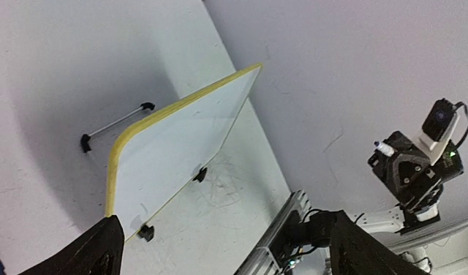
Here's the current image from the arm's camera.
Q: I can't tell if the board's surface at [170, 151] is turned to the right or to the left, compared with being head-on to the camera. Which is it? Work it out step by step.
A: Normal (right, down, forward): (0.82, 0.55, -0.13)
Result: right
